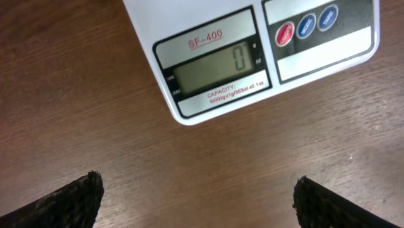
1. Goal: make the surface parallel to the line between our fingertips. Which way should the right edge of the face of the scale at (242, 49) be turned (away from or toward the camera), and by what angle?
turn it 4 degrees toward the camera
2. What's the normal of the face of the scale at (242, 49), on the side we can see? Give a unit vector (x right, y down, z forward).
(0.06, 0.34, -0.94)
